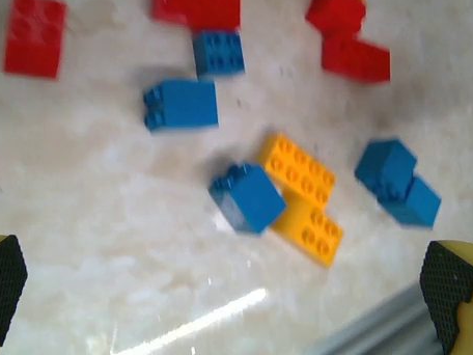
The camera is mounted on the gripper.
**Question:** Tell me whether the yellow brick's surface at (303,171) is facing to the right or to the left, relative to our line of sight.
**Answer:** right

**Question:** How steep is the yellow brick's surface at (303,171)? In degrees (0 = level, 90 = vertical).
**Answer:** 3 degrees

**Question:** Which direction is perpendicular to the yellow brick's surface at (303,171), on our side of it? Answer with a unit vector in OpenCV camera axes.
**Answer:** (0.45, -0.01, -0.89)

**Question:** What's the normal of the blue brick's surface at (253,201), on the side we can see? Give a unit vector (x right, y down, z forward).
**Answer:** (0.47, -0.03, -0.88)

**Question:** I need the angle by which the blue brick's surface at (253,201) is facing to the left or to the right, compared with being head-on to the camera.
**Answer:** right by 31 degrees

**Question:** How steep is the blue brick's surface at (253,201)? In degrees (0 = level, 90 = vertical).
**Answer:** 1 degree

